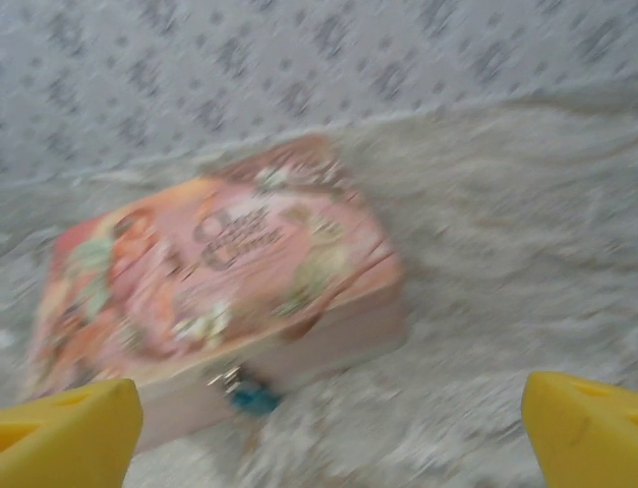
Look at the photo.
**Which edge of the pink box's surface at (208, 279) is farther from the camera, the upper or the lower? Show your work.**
Normal (right, down, forward): [-0.23, -0.64, -0.74]
Result: upper

